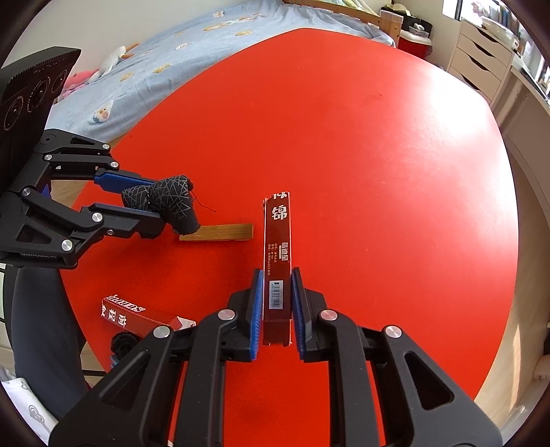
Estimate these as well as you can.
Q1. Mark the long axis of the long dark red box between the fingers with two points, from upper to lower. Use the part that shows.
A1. 277,191 and 277,346

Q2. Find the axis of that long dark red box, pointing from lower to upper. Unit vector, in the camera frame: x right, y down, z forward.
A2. x=0.01, y=-0.91, z=0.42

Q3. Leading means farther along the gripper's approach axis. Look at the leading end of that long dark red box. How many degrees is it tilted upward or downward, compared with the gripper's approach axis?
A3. upward by 50°

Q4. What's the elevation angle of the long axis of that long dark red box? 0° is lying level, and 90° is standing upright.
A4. 1°

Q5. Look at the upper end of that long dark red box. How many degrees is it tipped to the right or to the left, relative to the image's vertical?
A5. 0°

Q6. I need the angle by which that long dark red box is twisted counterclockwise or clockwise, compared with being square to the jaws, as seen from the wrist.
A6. 0°

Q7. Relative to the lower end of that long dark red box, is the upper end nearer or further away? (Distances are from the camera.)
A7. further away

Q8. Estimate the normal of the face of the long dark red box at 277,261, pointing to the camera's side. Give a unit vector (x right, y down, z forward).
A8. x=-0.32, y=-0.40, z=-0.86

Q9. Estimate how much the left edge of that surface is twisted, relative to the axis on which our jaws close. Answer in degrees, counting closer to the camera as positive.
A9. -19

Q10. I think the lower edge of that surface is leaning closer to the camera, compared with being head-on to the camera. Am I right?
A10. yes

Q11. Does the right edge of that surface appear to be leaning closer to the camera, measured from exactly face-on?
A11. yes

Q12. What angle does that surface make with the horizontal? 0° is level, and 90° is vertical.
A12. 13°

